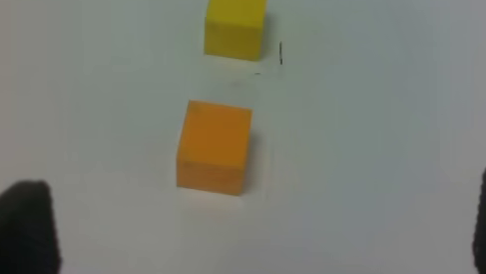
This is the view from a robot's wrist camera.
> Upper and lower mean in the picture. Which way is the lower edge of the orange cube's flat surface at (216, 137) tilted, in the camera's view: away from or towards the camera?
Towards the camera.
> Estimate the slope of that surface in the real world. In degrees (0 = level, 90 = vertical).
4 deg.
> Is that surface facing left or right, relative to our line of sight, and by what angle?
1 deg right.
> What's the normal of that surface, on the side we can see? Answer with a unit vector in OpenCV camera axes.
[0.06, -0.44, -0.90]
